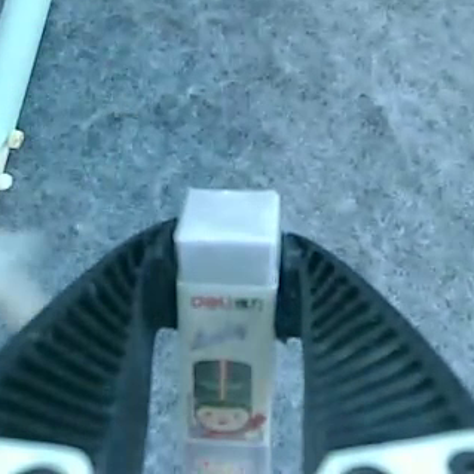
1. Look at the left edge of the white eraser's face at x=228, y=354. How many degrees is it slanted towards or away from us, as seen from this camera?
5° away from us
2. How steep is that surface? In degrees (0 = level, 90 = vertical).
38°
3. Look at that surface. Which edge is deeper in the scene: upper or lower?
the lower edge
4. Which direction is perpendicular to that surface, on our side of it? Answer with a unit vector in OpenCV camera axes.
x=-0.06, y=0.53, z=-0.84
